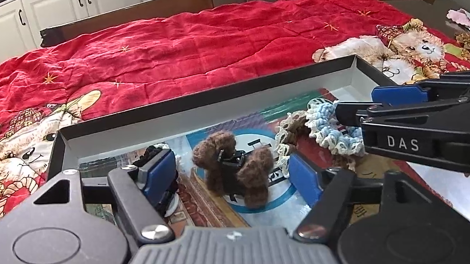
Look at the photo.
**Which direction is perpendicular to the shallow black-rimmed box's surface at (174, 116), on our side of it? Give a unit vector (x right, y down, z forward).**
[0.30, 0.27, -0.92]

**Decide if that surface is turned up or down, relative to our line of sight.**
down

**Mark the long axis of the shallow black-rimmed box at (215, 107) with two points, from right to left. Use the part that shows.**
(389, 59) and (41, 150)

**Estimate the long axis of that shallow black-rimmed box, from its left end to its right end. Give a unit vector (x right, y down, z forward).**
[0.94, -0.27, 0.21]

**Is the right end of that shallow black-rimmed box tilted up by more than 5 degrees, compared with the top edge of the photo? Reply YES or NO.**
YES

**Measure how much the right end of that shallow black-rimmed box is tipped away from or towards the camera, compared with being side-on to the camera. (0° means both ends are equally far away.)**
away by 16 degrees

